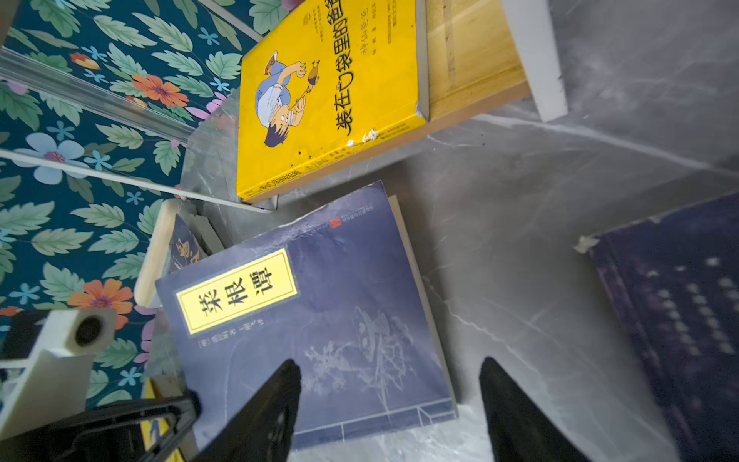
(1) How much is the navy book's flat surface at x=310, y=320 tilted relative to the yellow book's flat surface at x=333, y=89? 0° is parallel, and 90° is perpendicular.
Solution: 24°
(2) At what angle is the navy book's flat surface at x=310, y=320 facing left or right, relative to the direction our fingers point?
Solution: 17° left
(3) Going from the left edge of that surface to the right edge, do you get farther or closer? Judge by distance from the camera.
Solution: Closer
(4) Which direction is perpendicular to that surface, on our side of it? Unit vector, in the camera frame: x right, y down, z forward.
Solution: x=-0.30, y=0.00, z=-0.95
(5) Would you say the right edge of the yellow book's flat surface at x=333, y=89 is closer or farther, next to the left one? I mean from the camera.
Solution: Closer
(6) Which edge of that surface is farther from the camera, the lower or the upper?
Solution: The upper edge
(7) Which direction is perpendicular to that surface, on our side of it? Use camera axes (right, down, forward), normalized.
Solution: x=-0.65, y=-0.14, z=-0.75
